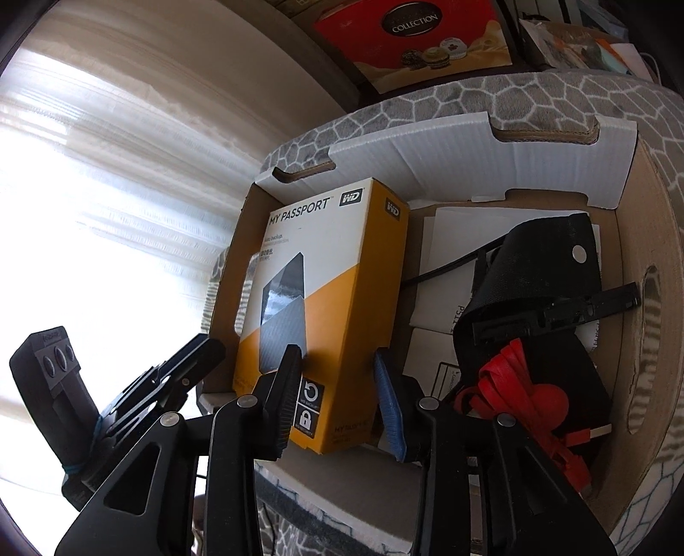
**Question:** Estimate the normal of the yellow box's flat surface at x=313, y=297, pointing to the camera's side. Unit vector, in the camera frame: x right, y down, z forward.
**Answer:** (-0.65, -0.27, -0.71)

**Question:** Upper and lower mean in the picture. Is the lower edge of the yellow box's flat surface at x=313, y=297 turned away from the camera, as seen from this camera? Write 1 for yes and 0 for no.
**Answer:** 0

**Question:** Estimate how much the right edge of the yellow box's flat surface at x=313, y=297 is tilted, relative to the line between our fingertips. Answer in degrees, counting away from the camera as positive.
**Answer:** -42

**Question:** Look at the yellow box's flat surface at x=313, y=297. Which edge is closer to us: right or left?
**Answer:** the right edge

